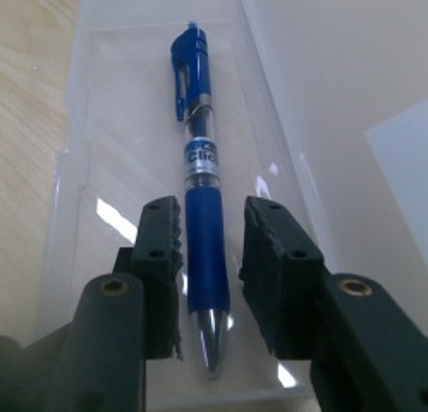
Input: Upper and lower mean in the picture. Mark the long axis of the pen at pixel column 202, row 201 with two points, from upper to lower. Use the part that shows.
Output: column 189, row 23 and column 215, row 378
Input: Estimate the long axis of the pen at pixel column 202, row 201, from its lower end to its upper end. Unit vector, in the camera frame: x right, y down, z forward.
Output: [-0.08, -0.84, 0.53]
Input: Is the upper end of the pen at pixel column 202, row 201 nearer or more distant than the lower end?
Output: more distant
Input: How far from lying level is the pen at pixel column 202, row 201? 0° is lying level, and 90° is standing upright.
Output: 0 degrees
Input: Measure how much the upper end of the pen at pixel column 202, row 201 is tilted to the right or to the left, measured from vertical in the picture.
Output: 4 degrees left
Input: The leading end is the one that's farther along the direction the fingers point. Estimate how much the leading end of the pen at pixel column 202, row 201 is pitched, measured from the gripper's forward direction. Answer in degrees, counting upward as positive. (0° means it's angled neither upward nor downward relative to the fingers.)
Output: 40
